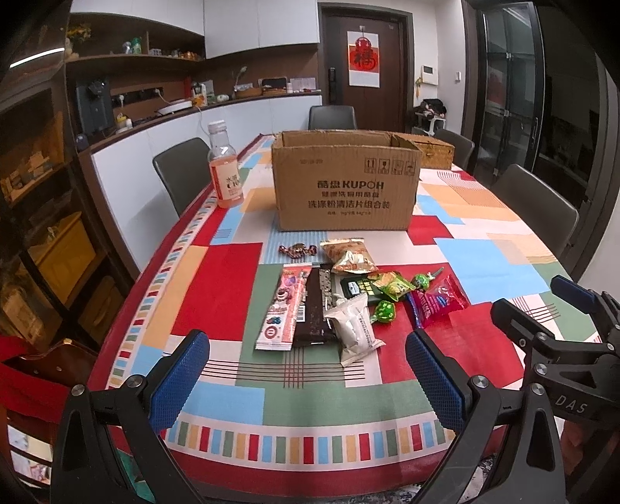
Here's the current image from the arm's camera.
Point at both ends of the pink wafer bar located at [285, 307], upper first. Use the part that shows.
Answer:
[298, 260] and [272, 355]
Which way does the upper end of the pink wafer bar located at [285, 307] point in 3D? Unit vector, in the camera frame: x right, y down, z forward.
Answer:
[0.16, -0.64, 0.75]
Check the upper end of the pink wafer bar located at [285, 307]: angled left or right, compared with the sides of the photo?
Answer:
Right
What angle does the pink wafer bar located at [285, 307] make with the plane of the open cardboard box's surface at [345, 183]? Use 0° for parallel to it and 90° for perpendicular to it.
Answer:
82°
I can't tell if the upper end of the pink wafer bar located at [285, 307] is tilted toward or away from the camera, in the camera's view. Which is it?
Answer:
Away
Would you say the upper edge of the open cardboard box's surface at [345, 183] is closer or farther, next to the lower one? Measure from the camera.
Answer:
Closer
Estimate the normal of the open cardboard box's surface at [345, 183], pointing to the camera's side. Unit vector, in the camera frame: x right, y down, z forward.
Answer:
[-0.02, 0.64, -0.77]
